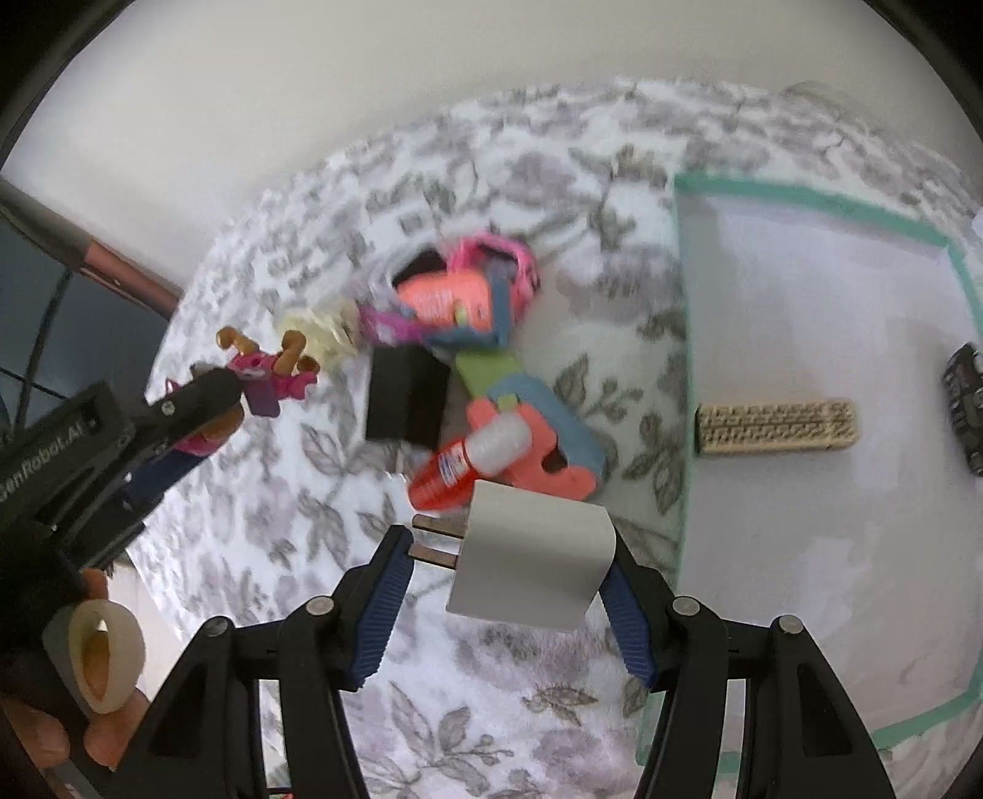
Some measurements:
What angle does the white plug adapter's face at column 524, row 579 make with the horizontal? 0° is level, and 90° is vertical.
40 deg.
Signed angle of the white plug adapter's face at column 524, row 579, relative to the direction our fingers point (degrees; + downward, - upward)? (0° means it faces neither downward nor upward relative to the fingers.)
7
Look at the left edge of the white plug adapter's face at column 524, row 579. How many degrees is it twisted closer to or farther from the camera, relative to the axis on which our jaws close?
6 deg farther.
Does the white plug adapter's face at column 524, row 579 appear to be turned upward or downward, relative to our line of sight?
Down.
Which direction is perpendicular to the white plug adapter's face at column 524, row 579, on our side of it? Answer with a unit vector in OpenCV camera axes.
[-0.11, 0.29, -0.95]
